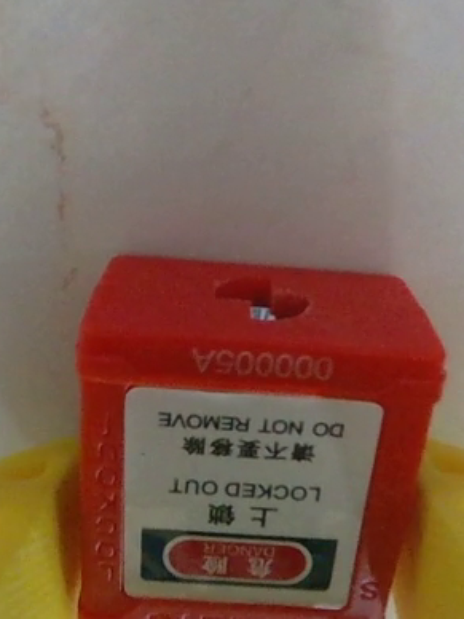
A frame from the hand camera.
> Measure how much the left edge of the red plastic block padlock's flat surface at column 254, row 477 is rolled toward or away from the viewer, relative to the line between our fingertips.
toward the viewer by 1 degree
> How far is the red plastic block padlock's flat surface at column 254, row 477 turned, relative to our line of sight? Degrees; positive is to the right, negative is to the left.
3
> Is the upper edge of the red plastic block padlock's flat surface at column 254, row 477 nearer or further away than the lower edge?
nearer
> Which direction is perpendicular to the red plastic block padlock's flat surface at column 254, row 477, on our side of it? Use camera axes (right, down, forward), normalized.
[0.01, 0.44, -0.90]
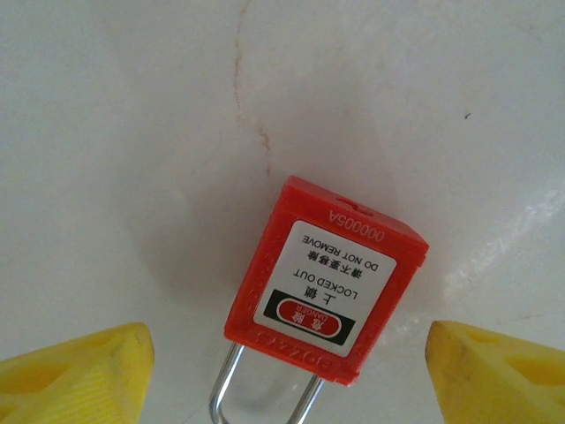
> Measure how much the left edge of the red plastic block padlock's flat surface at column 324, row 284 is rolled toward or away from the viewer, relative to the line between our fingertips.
away from the viewer by 2 degrees
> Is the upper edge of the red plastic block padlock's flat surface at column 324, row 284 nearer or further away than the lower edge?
nearer
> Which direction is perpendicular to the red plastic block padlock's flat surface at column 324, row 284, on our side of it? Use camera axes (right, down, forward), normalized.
[-0.05, 0.24, -0.97]
